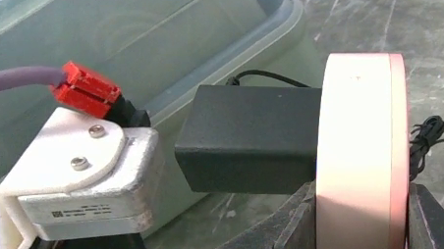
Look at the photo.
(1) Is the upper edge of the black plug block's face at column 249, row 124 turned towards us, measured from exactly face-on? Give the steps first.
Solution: Normal (right, down, forward): (-0.27, -0.58, -0.77)
Result: No
